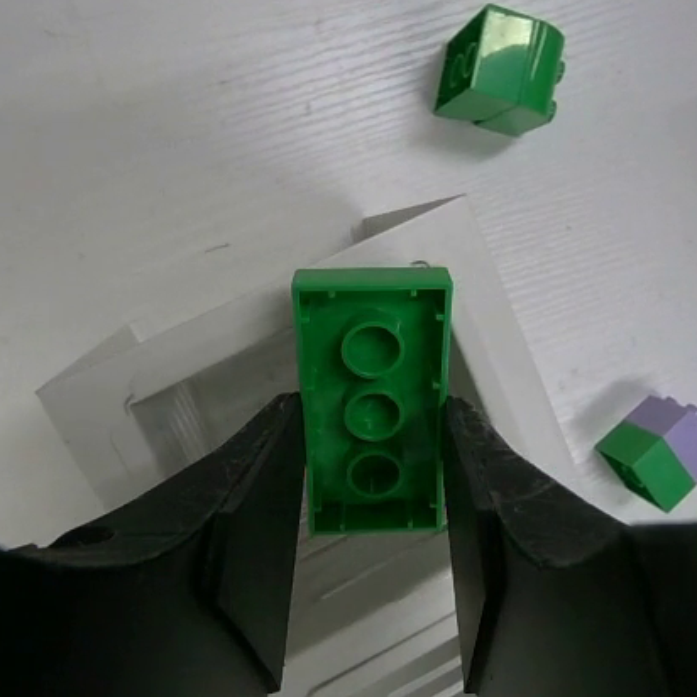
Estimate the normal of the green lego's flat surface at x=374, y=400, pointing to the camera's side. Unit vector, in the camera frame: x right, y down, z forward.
x=0.00, y=0.45, z=-0.89
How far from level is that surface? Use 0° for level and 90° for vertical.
20 deg.
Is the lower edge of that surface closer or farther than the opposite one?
Farther.
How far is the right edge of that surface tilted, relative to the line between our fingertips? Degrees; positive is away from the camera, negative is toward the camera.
4
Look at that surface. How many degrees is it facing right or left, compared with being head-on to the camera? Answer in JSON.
{"direction": "right", "degrees": 2}
